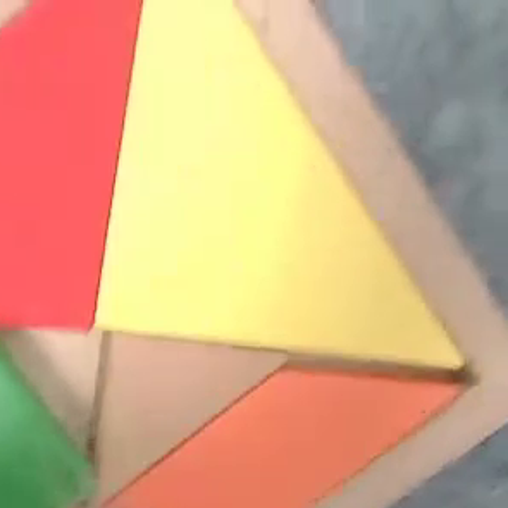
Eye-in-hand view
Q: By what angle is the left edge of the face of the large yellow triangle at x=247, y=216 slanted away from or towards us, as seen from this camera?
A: 21 degrees towards
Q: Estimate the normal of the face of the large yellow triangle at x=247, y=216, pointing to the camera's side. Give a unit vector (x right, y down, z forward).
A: x=0.37, y=0.01, z=-0.93
